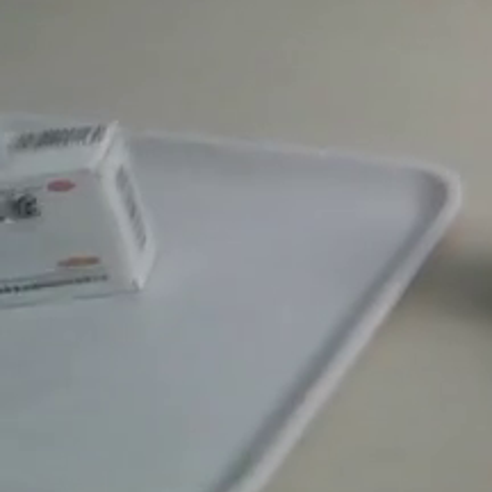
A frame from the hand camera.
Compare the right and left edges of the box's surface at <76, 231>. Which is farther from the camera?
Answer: Left
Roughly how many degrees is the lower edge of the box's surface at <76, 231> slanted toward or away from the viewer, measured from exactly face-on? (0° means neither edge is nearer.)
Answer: Away by 39°
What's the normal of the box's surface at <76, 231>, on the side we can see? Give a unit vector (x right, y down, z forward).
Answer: [-0.12, 0.62, -0.77]
